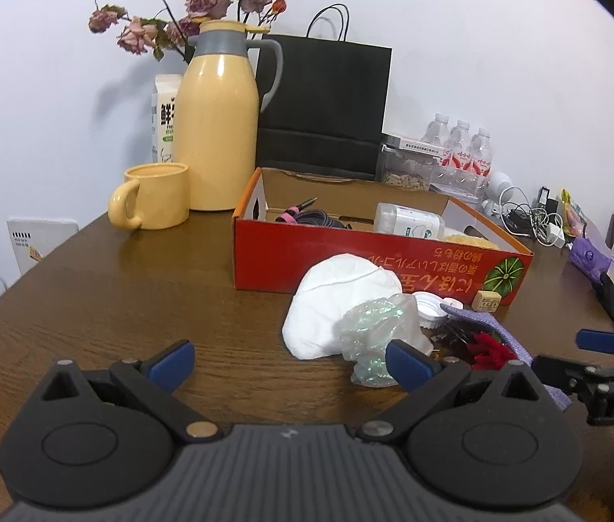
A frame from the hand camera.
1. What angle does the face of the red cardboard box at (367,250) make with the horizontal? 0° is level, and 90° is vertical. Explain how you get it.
Normal (right, down, forward): [0.05, 0.52, -0.85]
Up: [0.12, -0.88, -0.46]
Result: 87°.
